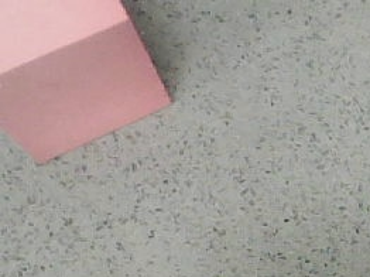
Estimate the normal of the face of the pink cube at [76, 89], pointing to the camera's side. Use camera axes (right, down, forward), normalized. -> [0.42, 0.76, -0.49]
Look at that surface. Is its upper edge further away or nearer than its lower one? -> Nearer.
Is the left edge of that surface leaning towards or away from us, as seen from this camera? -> Towards.
